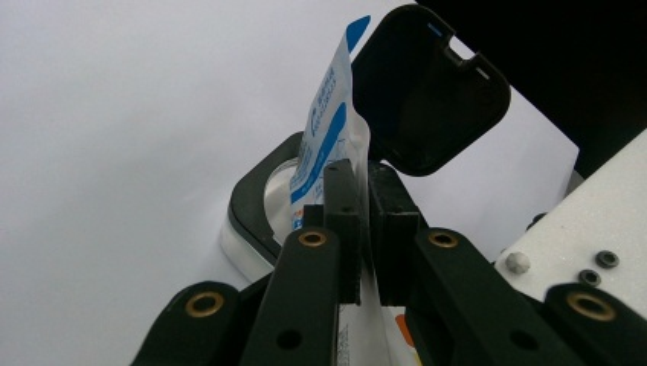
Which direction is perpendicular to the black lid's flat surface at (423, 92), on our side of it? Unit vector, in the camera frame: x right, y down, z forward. (-0.49, 0.50, -0.71)
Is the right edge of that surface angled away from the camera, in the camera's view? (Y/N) N
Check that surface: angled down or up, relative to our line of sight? Down.
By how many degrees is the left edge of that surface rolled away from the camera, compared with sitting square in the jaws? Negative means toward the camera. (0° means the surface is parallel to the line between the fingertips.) 29
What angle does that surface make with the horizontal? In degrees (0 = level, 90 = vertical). 76 degrees.
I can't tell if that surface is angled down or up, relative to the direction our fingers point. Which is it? Down.
